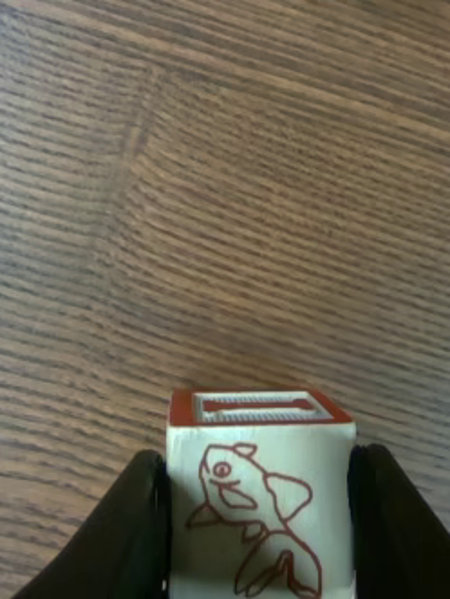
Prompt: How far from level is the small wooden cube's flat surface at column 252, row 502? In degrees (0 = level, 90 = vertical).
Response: 3°.

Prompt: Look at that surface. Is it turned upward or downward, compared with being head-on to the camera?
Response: Downward.

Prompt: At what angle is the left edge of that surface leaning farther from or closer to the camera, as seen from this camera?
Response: 5° closer to the camera.

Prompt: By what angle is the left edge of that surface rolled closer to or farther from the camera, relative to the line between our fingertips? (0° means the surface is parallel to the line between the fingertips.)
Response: 6° closer to the camera.

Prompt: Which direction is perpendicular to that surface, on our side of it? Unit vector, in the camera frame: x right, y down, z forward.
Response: (0.04, 0.07, -1.00)

